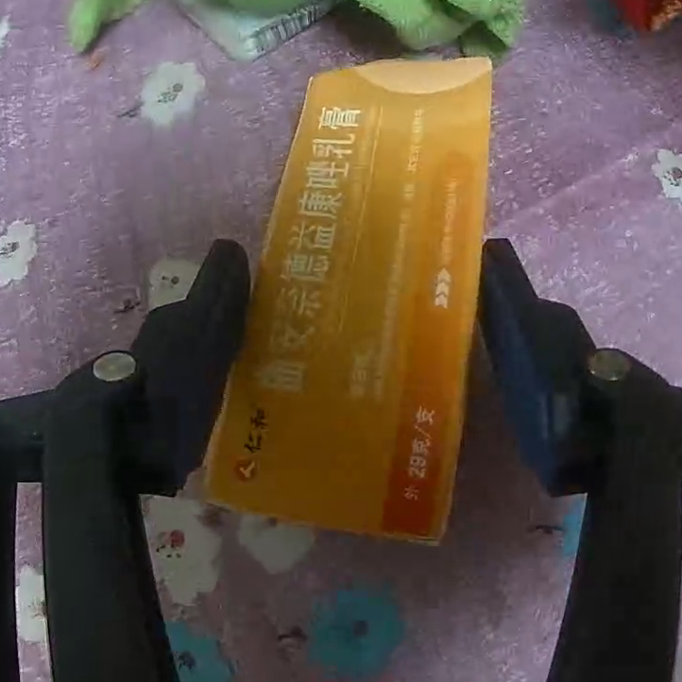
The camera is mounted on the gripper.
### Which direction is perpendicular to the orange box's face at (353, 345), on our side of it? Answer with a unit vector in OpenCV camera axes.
(-0.19, -0.32, -0.93)

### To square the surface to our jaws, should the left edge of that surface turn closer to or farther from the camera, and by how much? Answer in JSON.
{"turn": "closer", "degrees": 10}

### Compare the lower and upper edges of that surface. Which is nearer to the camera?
Lower

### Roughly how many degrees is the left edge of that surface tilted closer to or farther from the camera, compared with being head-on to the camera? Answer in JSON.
{"direction": "farther", "degrees": 10}

